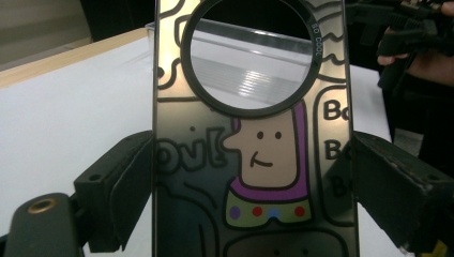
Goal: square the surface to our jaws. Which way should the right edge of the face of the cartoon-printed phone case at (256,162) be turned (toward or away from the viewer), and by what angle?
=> Turn it 1 degree away from the viewer.
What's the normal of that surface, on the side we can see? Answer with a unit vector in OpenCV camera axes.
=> x=-0.02, y=-0.10, z=-0.99
